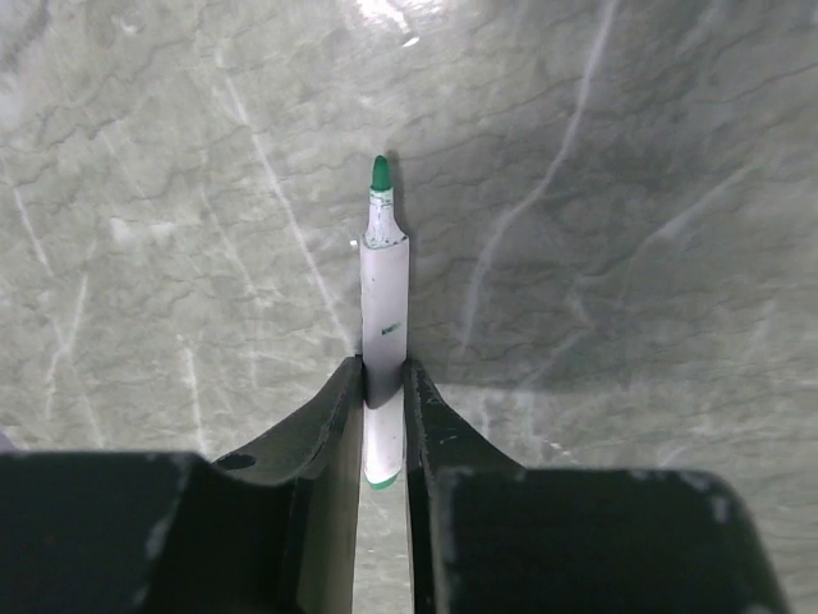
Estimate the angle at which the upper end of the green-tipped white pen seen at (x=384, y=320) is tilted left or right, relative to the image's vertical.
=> 0°.
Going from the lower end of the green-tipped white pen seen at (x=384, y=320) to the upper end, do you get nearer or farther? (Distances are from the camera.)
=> Nearer.
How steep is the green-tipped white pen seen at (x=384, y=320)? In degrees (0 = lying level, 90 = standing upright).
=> 2°.
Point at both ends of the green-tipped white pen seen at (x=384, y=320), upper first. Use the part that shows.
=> (x=384, y=155) and (x=384, y=487)
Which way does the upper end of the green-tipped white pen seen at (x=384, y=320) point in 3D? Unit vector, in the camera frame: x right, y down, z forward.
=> [0.02, -0.86, -0.52]
